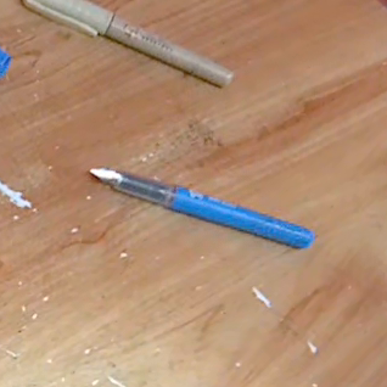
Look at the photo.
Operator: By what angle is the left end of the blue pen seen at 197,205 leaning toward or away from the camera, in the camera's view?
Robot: 19° toward the camera
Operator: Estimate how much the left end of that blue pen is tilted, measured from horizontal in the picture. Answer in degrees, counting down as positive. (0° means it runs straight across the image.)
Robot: -18
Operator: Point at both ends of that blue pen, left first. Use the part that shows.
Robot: 91,172 and 313,242
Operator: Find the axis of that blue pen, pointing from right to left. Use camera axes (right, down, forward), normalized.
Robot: [-0.90, -0.31, -0.31]
